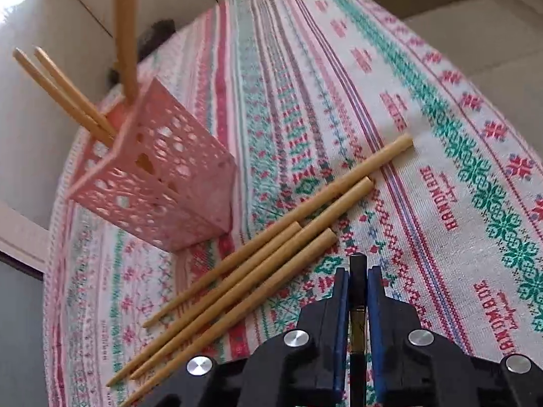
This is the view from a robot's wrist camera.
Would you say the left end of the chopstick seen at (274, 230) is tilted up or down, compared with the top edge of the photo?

Down

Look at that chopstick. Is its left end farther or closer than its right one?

Farther

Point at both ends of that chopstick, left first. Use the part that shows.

(143, 326) and (411, 137)

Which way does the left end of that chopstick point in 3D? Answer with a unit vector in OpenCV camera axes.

x=-0.79, y=0.56, z=0.25

